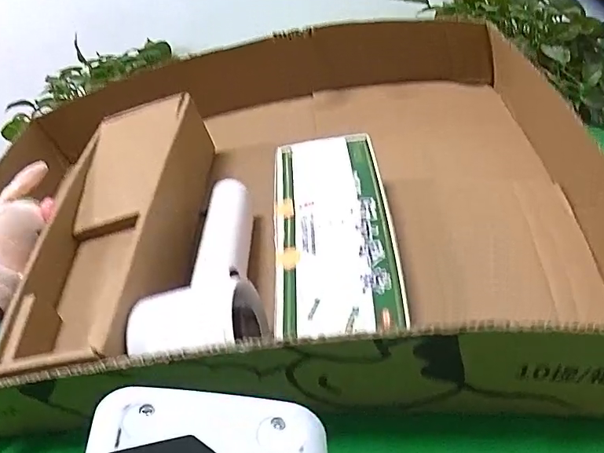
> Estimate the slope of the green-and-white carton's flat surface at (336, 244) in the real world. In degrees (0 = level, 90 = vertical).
19°
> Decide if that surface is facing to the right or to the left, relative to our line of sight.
left
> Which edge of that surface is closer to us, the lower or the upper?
lower
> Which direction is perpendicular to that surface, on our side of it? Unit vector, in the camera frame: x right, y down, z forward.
[-0.23, -0.73, -0.65]
